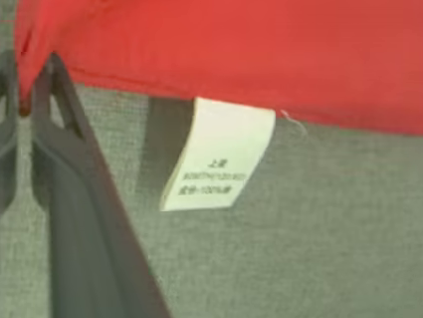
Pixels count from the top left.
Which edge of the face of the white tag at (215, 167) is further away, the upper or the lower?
Lower.
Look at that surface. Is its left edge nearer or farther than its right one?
Nearer.
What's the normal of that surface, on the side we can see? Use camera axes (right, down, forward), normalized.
[0.62, 0.47, -0.63]
